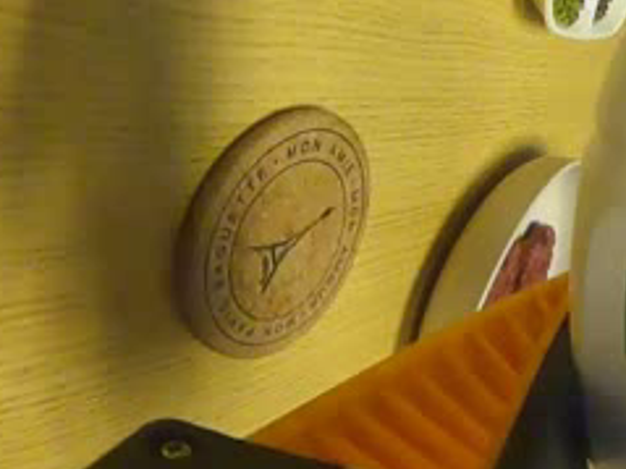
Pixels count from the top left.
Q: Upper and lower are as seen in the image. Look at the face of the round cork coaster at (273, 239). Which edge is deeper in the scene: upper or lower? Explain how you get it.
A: Normal (right, down, forward): [0.79, 0.35, -0.49]
Result: the lower edge
